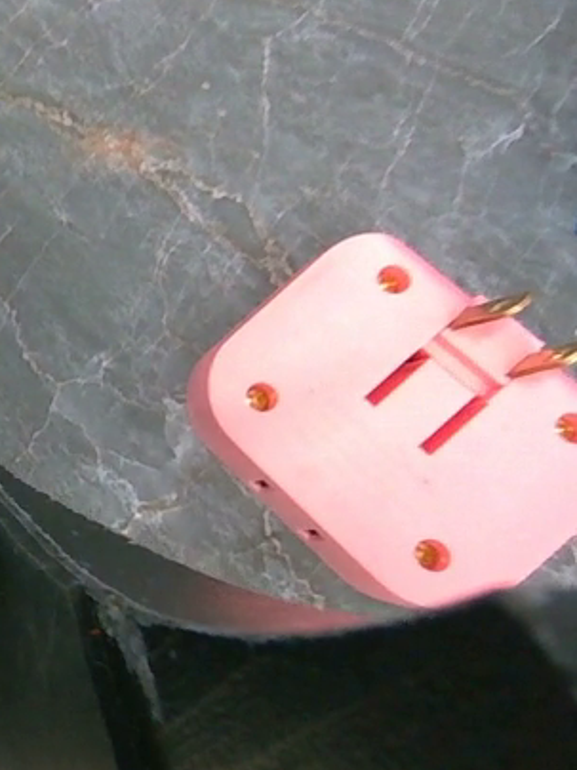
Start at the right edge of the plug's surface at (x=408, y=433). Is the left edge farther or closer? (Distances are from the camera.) Closer.
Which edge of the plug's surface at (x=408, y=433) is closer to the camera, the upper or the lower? Lower.
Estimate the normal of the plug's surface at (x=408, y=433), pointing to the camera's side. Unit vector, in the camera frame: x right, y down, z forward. x=0.37, y=-0.18, z=-0.91
